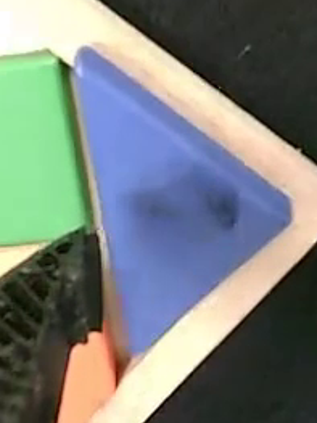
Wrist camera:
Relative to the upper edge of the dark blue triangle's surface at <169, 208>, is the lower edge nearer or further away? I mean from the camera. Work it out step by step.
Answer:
Normal (right, down, forward): [-0.09, 0.48, -0.87]
Result: Further away.
